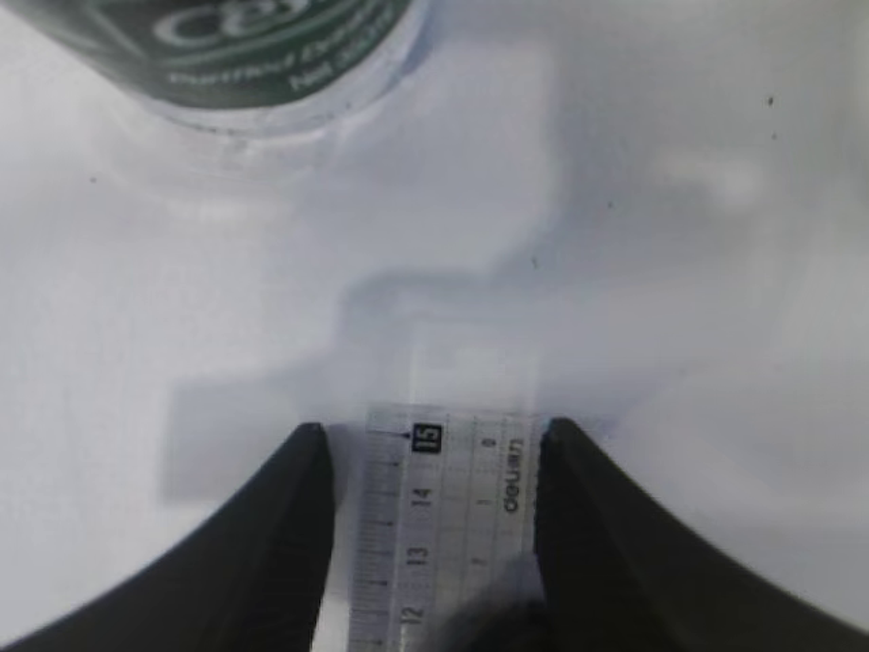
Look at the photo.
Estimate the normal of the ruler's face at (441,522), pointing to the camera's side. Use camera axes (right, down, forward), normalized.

(0.03, 0.02, -1.00)

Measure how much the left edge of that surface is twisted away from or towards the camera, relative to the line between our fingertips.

1 degree towards the camera

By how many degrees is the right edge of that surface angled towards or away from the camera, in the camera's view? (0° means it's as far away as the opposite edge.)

3 degrees away from the camera

